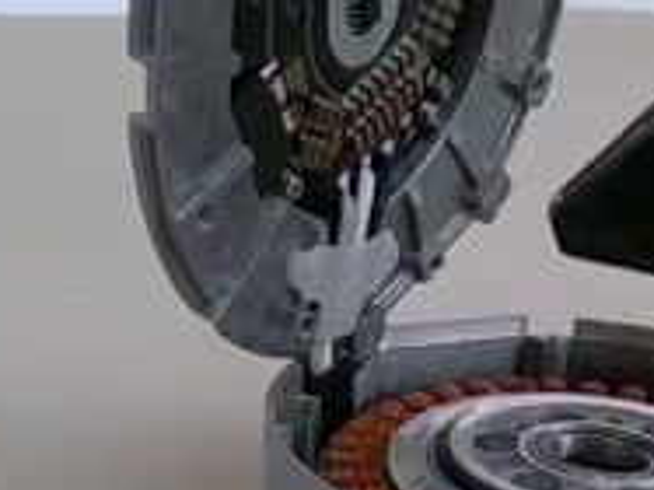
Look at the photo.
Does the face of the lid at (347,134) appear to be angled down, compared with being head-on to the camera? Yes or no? Yes
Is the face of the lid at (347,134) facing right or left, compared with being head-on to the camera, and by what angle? 46° right
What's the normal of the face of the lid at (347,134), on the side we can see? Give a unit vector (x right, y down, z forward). (0.69, 0.27, -0.67)
